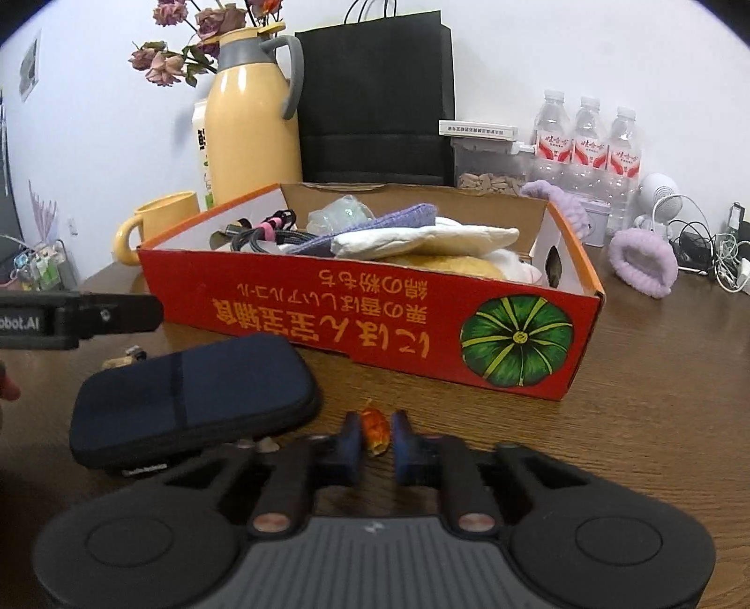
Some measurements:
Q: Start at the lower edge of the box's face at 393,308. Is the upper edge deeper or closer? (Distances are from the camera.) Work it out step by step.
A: Normal (right, down, forward): [-0.33, 0.51, -0.80]
Result: Closer.
